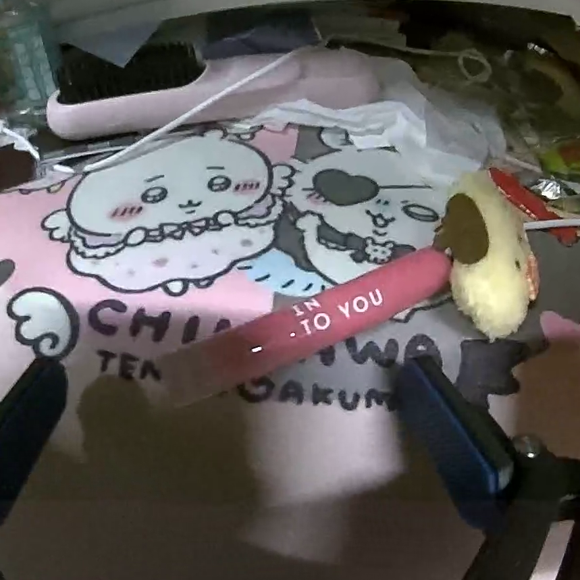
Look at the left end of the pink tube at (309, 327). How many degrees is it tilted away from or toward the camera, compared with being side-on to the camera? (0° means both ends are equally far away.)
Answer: toward the camera by 17 degrees
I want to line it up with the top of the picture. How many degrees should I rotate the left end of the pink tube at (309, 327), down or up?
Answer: turn it up by 23 degrees
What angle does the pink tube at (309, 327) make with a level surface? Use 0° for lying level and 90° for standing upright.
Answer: 3 degrees
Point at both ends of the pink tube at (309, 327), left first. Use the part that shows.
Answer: (163, 384) and (450, 260)
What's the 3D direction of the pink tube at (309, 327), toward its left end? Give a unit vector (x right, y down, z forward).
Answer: (-0.90, 0.36, -0.25)
